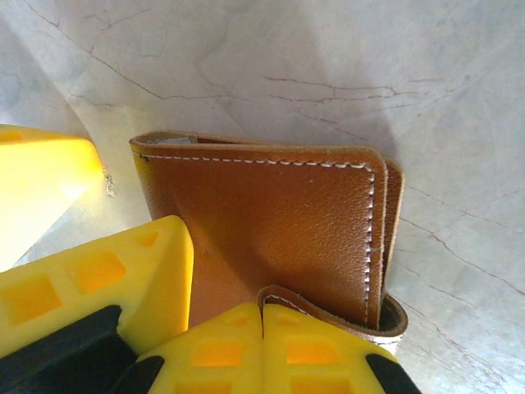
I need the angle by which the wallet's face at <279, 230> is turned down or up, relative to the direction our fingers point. Down by 5 deg.
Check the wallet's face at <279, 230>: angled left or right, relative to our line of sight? Left.
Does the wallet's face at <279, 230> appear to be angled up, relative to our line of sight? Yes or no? No.
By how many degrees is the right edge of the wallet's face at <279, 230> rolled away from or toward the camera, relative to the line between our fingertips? Toward by 29 deg.
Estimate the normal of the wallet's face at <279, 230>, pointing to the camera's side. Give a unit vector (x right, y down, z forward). x=-0.48, y=0.46, z=-0.75
